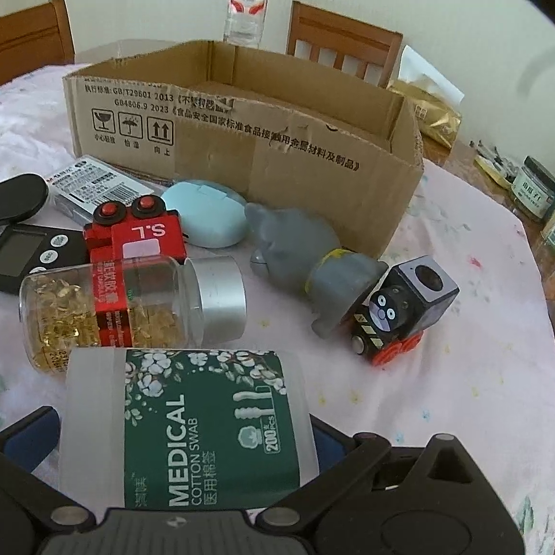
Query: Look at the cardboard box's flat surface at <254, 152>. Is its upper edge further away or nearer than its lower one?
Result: nearer
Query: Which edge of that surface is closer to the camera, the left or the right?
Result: right
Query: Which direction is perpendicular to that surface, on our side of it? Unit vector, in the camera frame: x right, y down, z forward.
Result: [-0.31, 0.62, -0.72]
